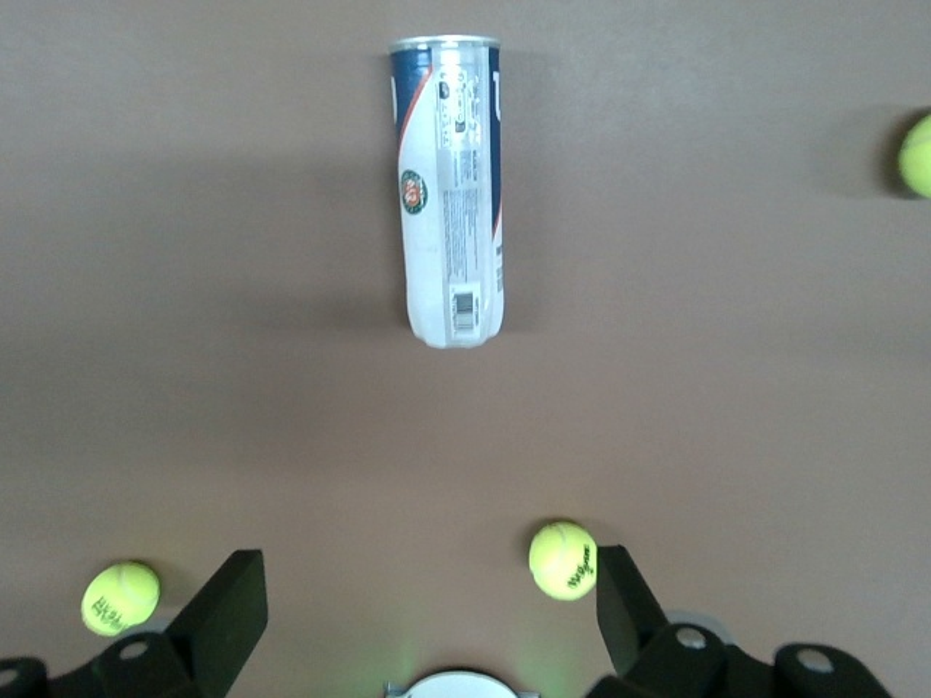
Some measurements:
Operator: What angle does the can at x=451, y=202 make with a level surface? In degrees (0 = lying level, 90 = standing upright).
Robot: 2 degrees
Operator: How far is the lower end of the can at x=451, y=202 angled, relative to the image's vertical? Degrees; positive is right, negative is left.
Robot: 4
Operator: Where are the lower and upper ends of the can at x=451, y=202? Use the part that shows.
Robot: x=462, y=348 and x=439, y=35
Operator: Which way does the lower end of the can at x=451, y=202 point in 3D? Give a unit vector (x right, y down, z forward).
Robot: [0.07, 0.93, 0.36]
